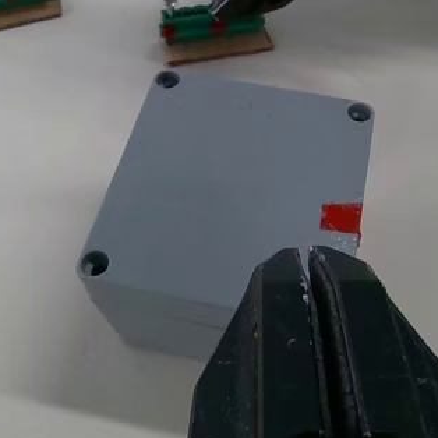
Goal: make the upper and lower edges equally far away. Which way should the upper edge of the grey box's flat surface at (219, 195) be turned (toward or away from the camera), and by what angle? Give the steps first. Normal (right, down, forward): (-0.04, -0.51, -0.86)
Result: Turn it 33° toward the camera.
